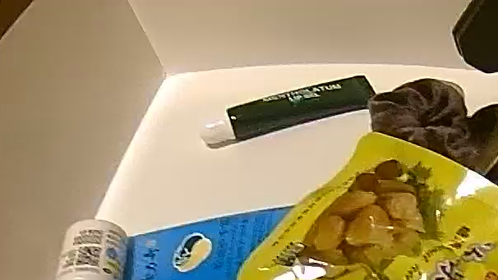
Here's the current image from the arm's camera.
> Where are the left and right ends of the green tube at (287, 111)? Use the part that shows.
(202, 139) and (374, 89)
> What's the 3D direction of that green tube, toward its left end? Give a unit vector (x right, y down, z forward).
(-0.95, 0.32, 0.00)
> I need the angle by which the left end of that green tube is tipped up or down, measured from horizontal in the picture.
16 degrees down
